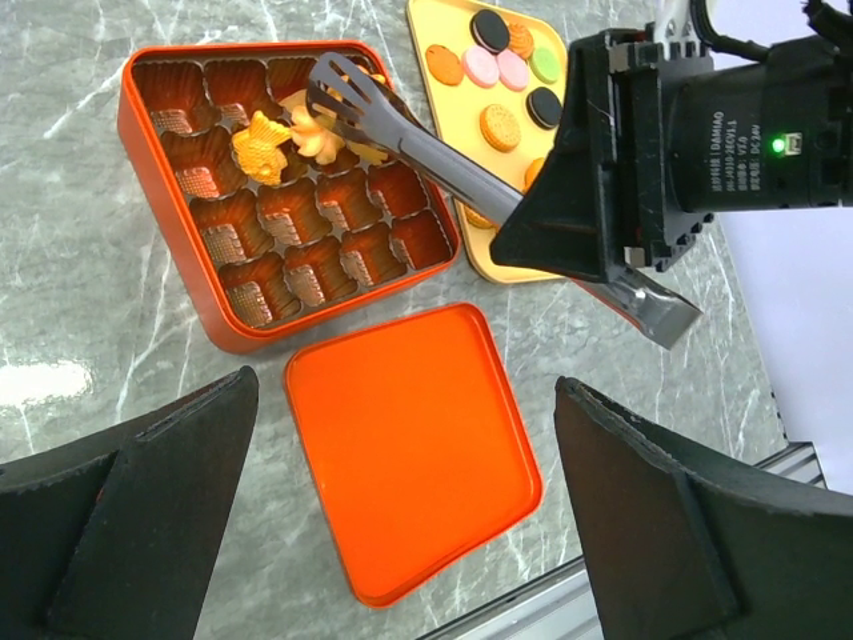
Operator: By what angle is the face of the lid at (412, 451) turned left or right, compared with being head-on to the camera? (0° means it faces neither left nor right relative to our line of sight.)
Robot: 30° right
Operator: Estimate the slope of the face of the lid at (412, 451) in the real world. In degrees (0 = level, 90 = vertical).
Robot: 1°
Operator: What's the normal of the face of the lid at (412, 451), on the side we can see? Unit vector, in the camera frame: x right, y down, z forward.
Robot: [0.52, -0.23, -0.82]
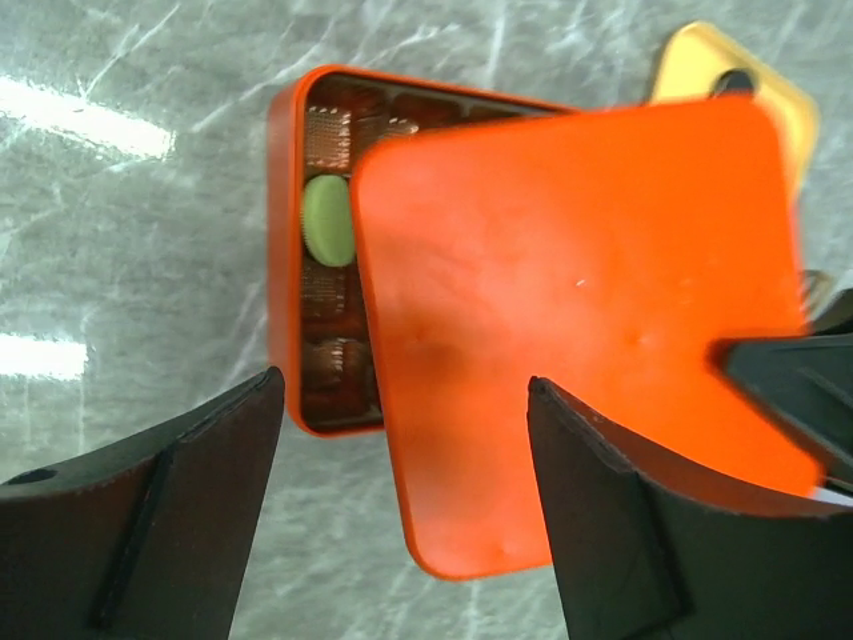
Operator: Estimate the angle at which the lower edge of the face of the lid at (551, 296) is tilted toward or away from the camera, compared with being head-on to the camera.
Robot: 4° away from the camera
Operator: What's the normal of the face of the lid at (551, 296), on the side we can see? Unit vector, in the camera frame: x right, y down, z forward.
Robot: [0.16, 0.10, -0.98]
